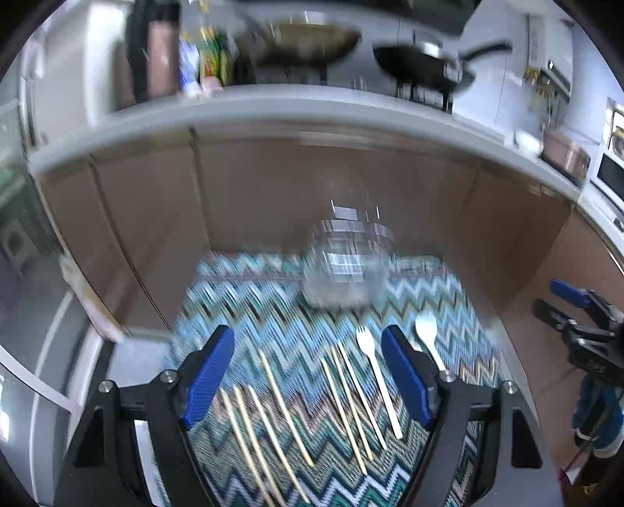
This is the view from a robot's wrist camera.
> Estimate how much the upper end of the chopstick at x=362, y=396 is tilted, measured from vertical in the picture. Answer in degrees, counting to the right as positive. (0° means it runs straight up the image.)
-23
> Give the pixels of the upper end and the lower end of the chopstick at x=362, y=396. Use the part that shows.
x=338, y=342 and x=385, y=449
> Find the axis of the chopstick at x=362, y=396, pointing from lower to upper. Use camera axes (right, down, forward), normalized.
[-0.31, -0.67, 0.68]
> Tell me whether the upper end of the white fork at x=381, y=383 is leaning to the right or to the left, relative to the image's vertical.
left
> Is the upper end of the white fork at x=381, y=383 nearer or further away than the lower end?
further away
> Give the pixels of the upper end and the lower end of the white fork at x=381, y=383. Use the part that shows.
x=360, y=326 and x=400, y=439
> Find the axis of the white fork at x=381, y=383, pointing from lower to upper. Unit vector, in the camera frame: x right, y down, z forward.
[-0.22, -0.68, 0.70]
